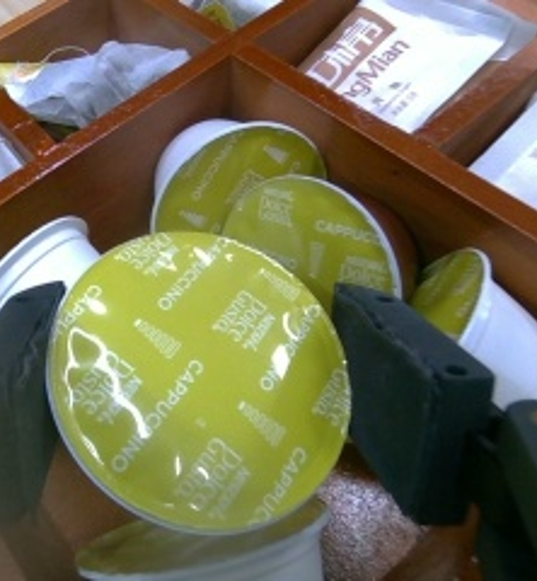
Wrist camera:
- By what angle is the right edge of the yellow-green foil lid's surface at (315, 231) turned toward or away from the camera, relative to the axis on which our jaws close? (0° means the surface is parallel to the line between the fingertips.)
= Toward the camera by 50 degrees
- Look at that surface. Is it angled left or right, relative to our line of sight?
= Left
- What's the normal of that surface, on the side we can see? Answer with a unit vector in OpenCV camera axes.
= [-0.61, 0.17, -0.77]
